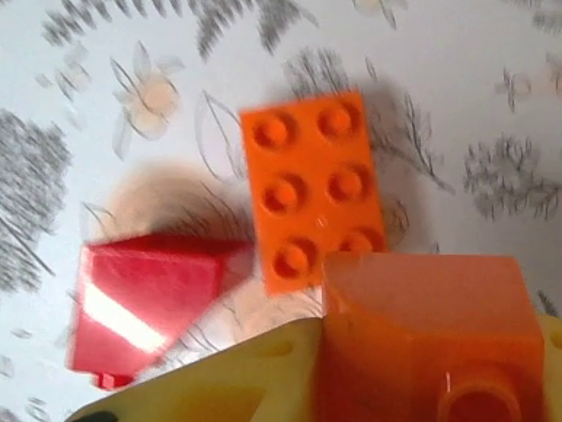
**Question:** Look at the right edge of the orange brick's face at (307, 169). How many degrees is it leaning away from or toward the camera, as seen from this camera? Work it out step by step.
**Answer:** Normal (right, down, forward): [-0.18, -0.01, -0.98]
Result: Toward the camera by 8 degrees

